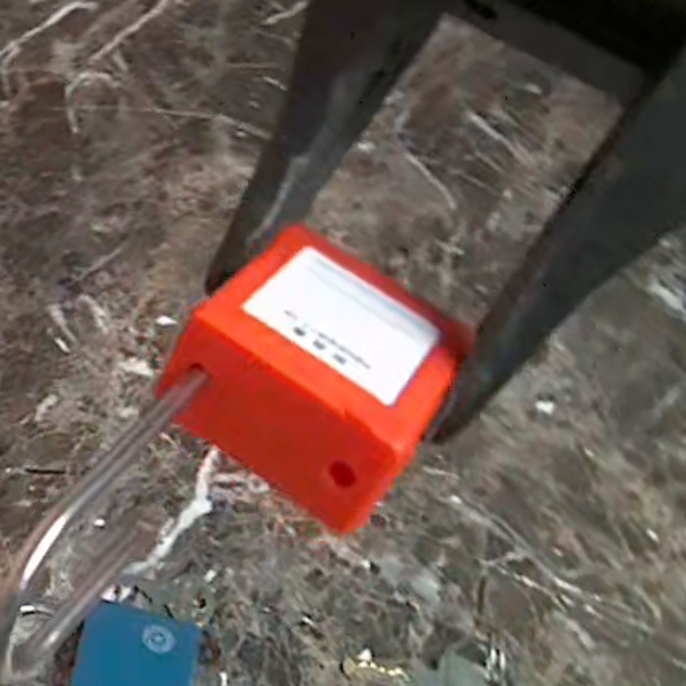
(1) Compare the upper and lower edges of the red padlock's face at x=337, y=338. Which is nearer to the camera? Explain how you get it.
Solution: Normal (right, down, forward): (0.45, -0.74, -0.50)
Result: the lower edge
